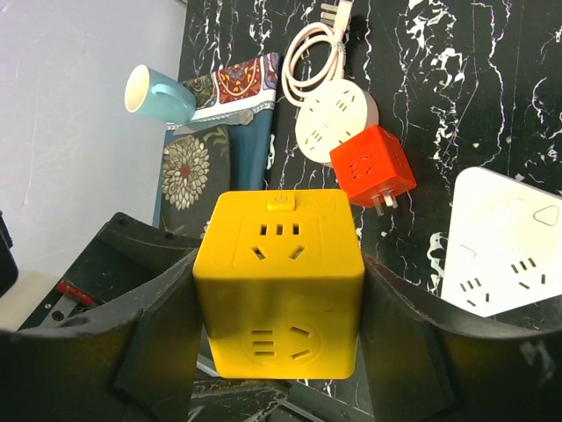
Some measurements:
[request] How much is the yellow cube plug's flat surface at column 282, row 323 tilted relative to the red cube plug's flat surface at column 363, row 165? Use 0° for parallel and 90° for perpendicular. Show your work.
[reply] Normal (right, down, forward): x=-0.03, y=0.50, z=-0.86
Other normal: x=-0.66, y=-0.11, z=-0.74
Result: 53 degrees
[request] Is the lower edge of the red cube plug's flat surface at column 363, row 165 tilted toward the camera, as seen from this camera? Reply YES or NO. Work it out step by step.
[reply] Normal (right, down, forward): x=-0.66, y=-0.11, z=-0.74
Result: YES
